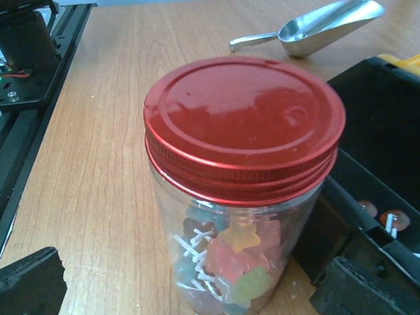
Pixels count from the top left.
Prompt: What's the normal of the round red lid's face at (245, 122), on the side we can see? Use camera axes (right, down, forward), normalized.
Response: x=0.01, y=-0.71, z=-0.70

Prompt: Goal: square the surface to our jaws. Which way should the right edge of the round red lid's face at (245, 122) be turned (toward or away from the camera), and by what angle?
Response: Turn it away from the camera by 2°.

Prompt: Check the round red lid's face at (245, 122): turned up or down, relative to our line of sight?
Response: Up.

